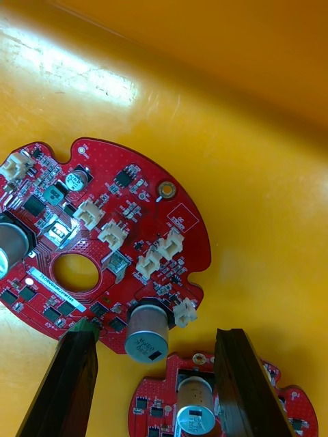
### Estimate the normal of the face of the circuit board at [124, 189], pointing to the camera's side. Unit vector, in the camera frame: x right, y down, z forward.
x=0.09, y=0.27, z=-0.96

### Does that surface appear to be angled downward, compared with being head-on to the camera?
yep

